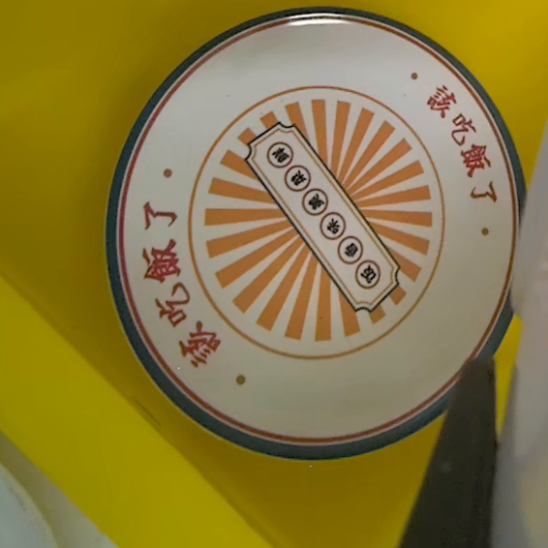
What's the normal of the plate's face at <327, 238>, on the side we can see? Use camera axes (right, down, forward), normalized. [0.15, -0.14, -0.98]
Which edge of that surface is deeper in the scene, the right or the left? Right.
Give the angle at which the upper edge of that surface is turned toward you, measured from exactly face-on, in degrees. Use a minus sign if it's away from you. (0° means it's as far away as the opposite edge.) -11
